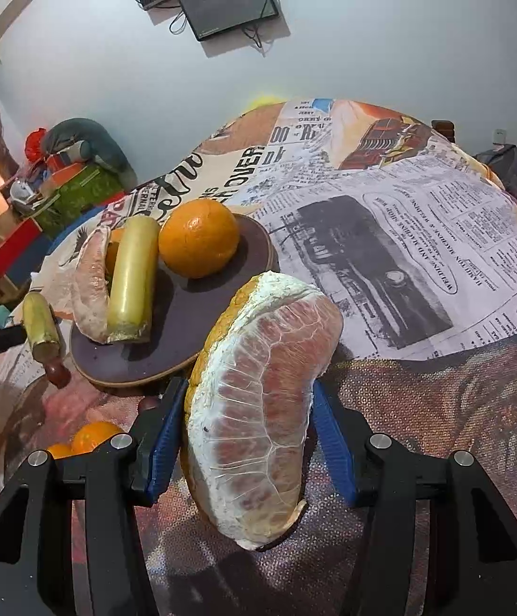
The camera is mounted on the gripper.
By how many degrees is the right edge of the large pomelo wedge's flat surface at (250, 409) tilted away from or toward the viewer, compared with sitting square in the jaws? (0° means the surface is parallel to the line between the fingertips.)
away by 24°

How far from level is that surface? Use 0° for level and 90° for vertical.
45°

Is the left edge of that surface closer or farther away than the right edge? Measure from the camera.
closer

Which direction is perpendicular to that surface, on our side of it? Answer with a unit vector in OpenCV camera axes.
(0.44, -0.30, -0.85)

